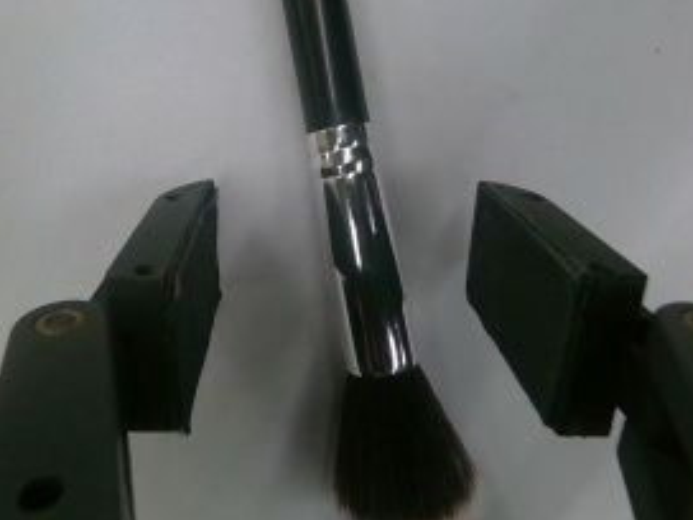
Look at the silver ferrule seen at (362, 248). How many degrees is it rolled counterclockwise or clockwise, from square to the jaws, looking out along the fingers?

Counterclockwise by 12°.

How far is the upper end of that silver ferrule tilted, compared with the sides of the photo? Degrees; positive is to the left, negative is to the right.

12

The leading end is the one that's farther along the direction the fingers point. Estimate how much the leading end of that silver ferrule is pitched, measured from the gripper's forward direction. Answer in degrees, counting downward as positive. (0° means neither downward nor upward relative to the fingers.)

-72

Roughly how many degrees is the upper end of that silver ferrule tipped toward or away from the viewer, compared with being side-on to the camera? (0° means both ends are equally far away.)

Toward the viewer by 4°.

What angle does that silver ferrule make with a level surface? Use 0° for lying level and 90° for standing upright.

5°.

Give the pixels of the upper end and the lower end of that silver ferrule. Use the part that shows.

(337, 126) and (388, 375)

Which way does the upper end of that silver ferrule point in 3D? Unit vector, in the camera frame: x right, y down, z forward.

(-0.20, -0.98, -0.08)

